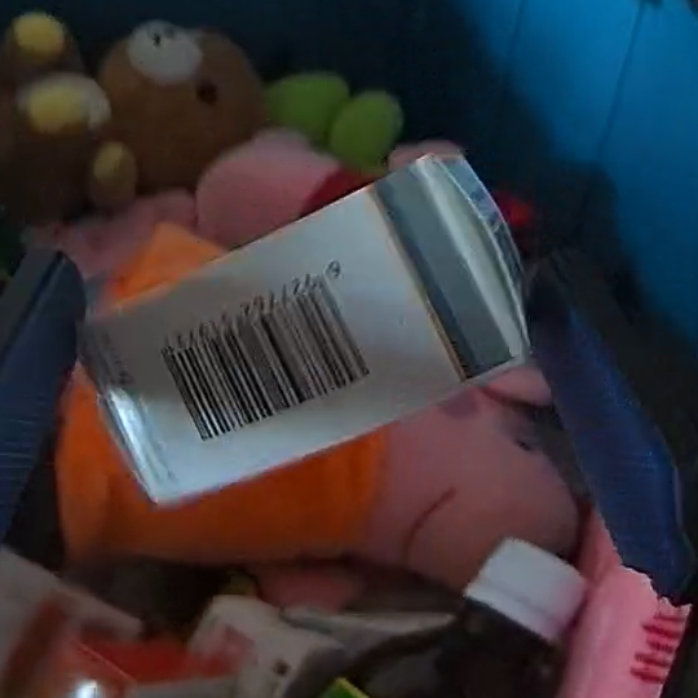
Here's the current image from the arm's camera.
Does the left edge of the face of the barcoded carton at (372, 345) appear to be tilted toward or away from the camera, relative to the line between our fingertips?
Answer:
Away from the camera
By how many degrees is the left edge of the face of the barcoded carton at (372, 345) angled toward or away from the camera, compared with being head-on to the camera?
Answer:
13 deg away from the camera
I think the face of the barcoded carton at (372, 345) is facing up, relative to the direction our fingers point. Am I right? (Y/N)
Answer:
Y
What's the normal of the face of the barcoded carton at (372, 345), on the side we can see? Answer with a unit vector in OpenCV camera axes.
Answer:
x=-0.25, y=0.00, z=-0.97
